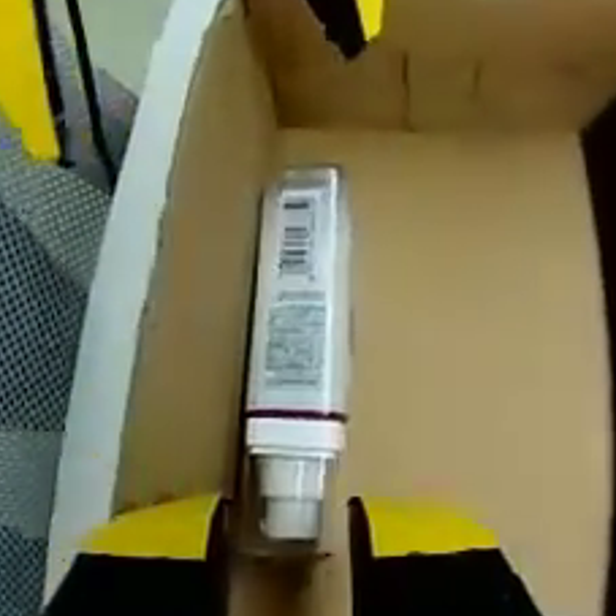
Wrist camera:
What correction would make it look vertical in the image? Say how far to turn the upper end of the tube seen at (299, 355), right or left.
turn it 3° left

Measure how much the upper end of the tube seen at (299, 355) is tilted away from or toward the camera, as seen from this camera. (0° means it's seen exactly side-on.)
13° away from the camera

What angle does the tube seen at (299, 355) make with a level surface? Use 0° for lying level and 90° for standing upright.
2°

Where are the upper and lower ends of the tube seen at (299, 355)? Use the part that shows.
(309, 165) and (288, 544)

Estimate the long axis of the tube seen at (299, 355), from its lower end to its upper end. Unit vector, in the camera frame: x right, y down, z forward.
x=0.05, y=-0.96, z=0.29

